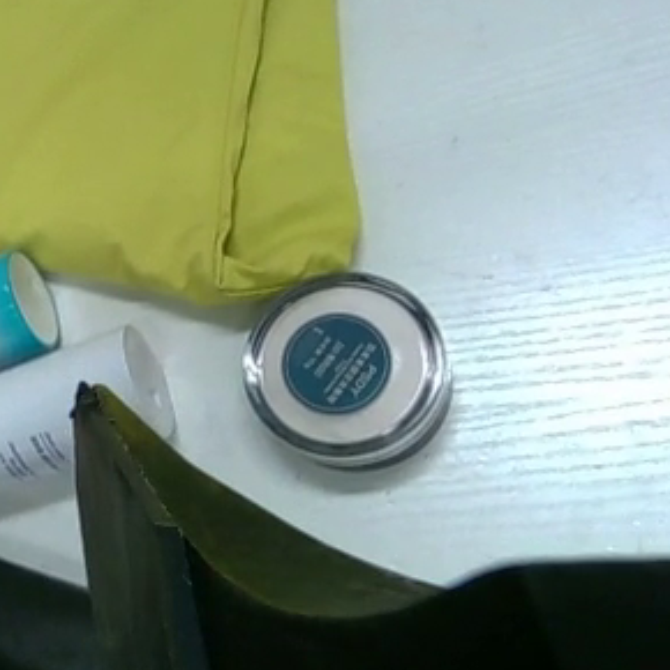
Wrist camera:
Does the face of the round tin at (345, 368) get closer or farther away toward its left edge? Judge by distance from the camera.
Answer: Farther away
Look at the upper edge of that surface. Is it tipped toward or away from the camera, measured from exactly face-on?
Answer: Away from the camera
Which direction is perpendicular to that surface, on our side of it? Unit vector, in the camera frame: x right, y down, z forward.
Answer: (-0.21, -0.31, -0.93)
